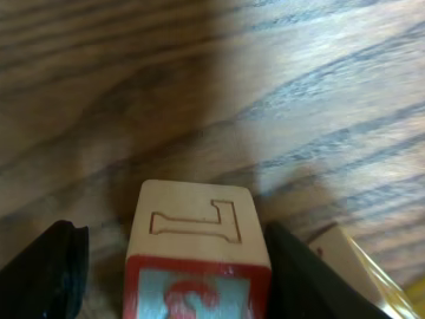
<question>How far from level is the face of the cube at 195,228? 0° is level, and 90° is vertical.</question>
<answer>88°</answer>
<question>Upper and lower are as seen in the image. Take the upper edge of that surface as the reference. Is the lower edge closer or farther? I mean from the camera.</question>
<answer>closer</answer>
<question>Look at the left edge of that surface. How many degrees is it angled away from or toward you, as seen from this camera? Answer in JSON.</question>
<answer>{"direction": "toward", "degrees": 8}</answer>
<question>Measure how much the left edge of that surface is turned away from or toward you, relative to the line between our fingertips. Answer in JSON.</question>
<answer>{"direction": "toward", "degrees": 2}</answer>
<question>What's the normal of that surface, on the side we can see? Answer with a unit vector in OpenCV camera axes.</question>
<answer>(0.09, -0.89, -0.45)</answer>
